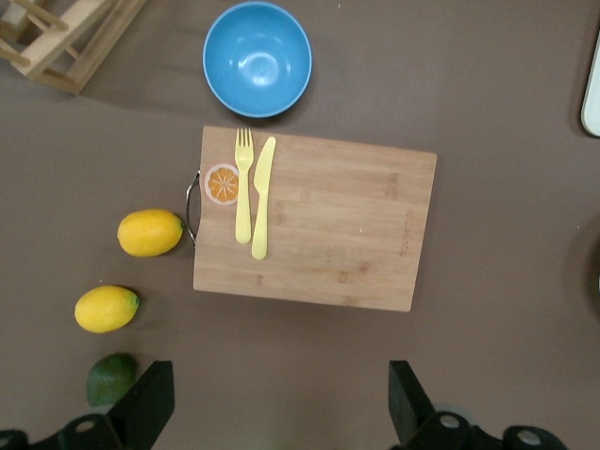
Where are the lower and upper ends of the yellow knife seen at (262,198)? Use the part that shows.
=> (259,259) and (266,136)
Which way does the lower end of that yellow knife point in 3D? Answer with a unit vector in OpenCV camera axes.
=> (-0.07, 0.98, 0.16)
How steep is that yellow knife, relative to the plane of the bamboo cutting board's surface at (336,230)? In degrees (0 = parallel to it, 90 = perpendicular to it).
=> 1°
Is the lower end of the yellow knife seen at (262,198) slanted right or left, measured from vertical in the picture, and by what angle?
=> left by 3°
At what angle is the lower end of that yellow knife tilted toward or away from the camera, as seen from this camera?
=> away by 6°
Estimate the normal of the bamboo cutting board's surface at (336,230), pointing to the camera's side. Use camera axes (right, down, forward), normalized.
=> (0.01, 0.17, -0.98)
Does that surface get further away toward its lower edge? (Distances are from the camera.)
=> yes
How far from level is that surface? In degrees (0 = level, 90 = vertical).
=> 1°
